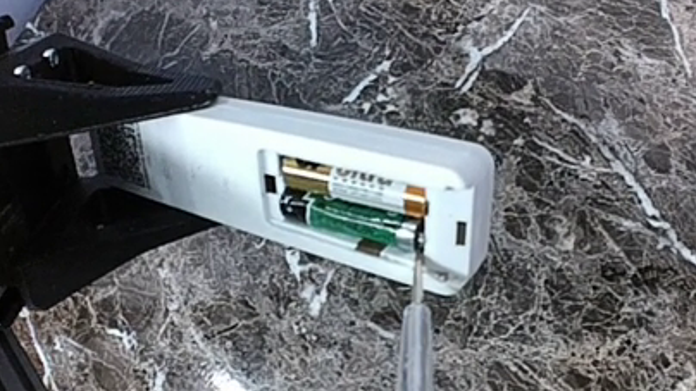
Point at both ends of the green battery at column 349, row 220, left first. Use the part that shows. column 280, row 202 and column 417, row 238
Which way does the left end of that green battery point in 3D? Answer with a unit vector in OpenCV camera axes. [-0.85, -0.21, 0.48]
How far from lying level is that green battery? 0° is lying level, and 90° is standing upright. 2 degrees
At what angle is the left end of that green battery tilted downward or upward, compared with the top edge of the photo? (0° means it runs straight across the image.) 15 degrees upward
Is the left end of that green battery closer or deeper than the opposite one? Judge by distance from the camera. deeper
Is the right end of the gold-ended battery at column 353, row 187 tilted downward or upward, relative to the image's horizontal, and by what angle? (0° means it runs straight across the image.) 12 degrees downward
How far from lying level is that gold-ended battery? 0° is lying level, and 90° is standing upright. 3 degrees
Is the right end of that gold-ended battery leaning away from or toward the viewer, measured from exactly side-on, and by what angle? 30 degrees toward the viewer
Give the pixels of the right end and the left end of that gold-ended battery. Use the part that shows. column 429, row 203 and column 278, row 172
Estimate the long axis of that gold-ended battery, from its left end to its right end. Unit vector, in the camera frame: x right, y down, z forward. [0.84, 0.18, -0.50]
